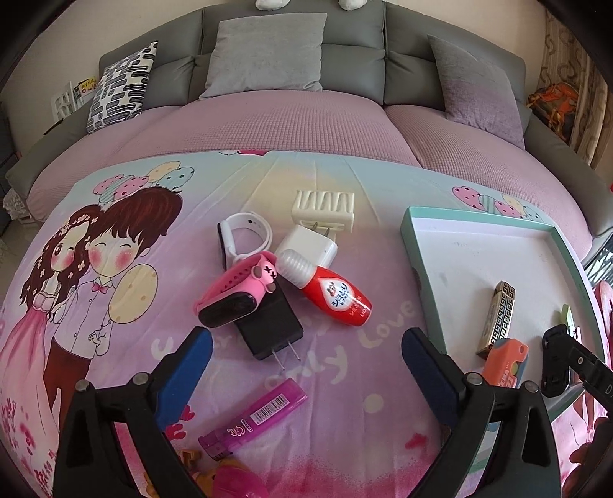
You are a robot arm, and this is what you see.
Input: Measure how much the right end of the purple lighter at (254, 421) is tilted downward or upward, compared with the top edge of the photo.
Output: 37 deg up
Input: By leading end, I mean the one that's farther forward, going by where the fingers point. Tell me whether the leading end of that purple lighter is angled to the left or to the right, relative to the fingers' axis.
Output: Right
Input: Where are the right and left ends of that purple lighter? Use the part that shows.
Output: (299, 385) and (207, 454)
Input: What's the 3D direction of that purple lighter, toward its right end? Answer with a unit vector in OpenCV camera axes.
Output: (0.73, -0.50, 0.46)
